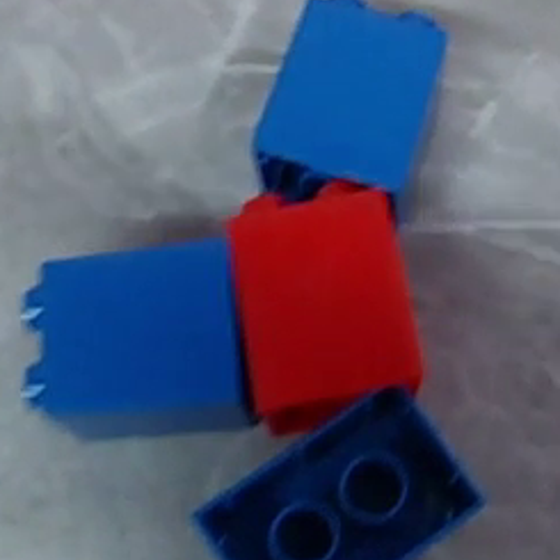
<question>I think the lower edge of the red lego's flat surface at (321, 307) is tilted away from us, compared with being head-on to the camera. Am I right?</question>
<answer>No.</answer>
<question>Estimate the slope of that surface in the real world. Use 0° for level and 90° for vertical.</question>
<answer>1 degree.</answer>
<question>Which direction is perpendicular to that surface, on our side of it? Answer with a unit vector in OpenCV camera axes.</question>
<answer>[-0.06, -0.29, -0.96]</answer>
